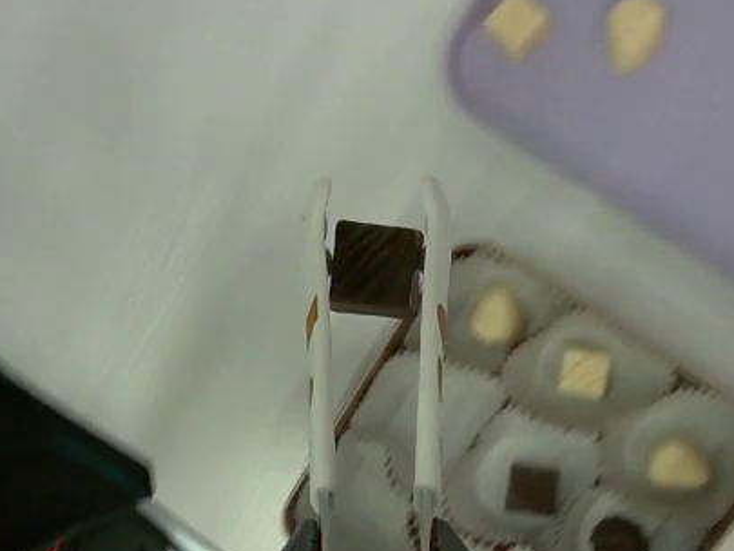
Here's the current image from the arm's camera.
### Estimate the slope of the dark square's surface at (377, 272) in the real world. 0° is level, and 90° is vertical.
21°

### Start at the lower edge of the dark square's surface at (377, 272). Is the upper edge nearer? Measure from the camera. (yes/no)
no

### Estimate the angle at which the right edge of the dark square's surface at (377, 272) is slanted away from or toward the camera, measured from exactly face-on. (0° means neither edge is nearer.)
2° away from the camera

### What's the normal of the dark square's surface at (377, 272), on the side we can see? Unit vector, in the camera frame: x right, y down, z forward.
x=0.03, y=-0.36, z=-0.93

